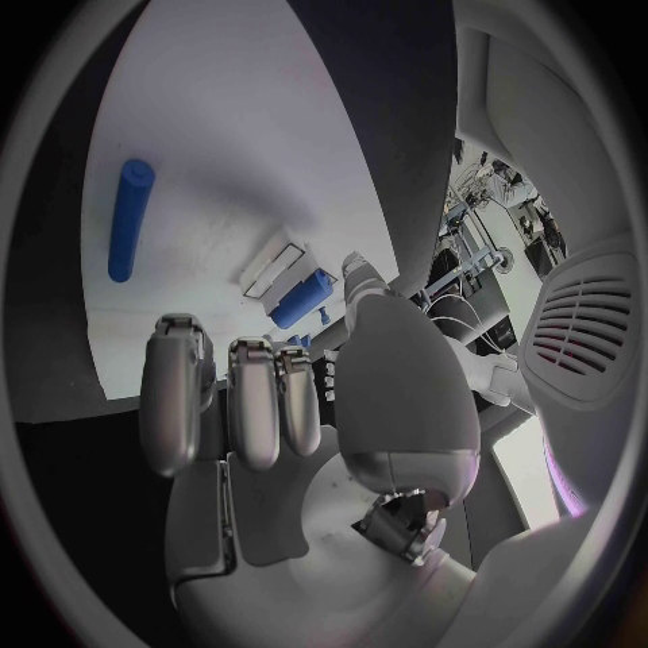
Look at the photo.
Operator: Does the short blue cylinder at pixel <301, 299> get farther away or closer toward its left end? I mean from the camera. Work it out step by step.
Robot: Ends: left <274, 322>; right <329, 277>
Axis, right to left (right, down, forward): (-0.81, 0.47, 0.35)
Result: farther away
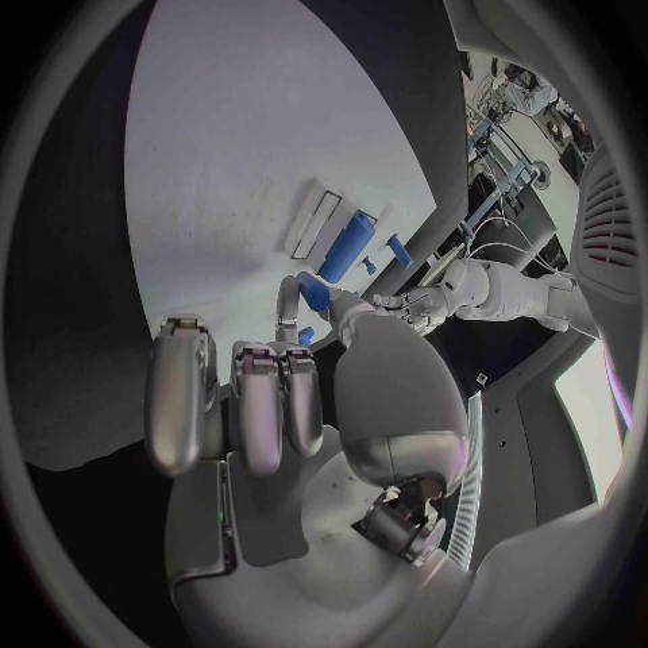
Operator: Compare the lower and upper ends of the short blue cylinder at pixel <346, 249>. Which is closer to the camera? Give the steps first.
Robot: Ends: upper <369, 218>; lower <324, 280>
Axis, lower to upper (right, down, forward): (0.57, -0.55, -0.61)
Result: upper
